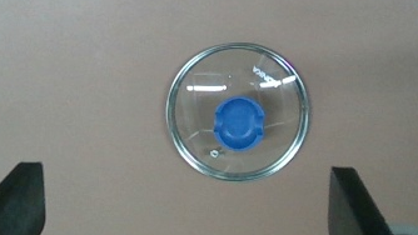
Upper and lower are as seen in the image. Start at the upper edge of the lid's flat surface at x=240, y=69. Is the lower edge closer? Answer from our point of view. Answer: No
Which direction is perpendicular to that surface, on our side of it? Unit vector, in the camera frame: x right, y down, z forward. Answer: [-0.04, 0.27, -0.96]
